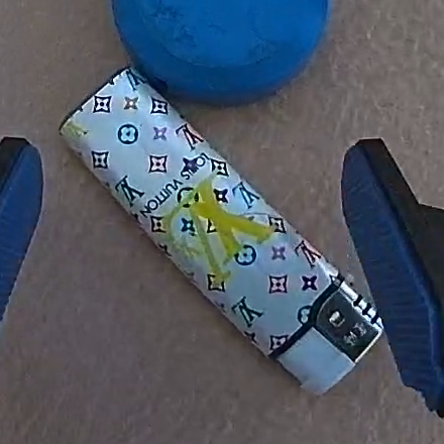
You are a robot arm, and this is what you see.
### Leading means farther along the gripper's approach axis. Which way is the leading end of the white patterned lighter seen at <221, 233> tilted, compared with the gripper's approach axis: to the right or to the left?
To the left

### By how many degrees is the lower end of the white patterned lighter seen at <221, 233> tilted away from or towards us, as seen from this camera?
0 deg

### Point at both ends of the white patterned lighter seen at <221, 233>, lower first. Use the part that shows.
<356, 364> and <92, 94>

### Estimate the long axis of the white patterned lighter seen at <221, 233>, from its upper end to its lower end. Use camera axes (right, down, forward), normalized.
(0.69, 0.73, -0.01)

